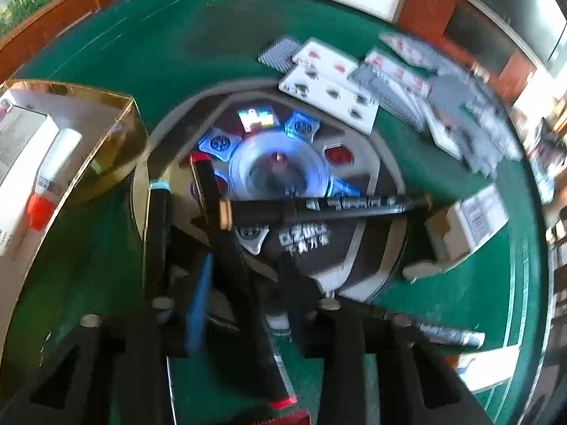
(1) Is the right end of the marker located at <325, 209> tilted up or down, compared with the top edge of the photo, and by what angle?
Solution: Up by 3 degrees
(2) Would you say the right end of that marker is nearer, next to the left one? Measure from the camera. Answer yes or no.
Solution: No
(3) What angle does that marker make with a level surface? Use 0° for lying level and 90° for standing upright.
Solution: 6 degrees
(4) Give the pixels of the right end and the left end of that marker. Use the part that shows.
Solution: <431, 201> and <218, 214>
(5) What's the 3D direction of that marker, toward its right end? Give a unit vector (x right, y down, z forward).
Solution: [0.95, -0.04, 0.32]
